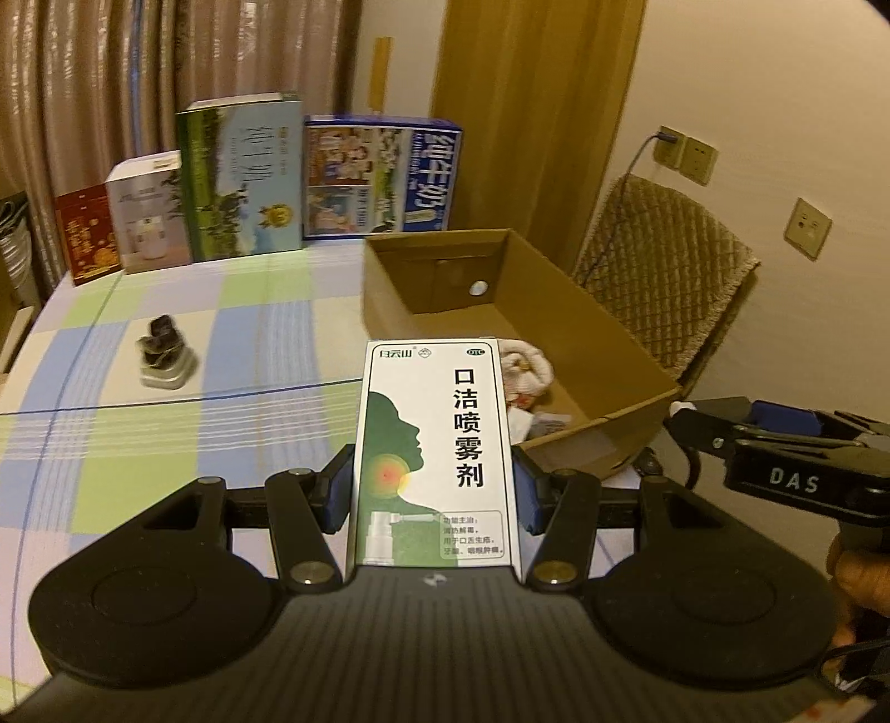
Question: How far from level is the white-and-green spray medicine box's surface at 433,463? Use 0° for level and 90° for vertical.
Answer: 12°

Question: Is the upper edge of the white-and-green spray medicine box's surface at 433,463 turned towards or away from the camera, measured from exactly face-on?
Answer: away

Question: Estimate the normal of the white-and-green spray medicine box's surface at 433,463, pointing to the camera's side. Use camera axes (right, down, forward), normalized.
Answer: (0.01, -0.64, -0.76)

